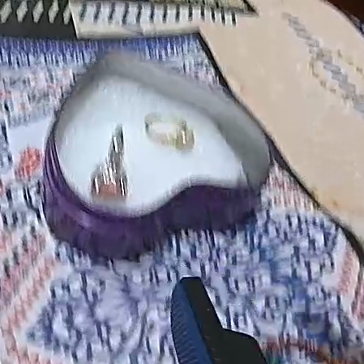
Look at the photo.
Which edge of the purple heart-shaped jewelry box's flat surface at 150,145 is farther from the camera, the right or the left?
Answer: right
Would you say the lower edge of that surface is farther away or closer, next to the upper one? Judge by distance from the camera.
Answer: closer
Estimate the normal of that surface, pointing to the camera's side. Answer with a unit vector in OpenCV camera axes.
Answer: [0.35, -0.62, -0.70]
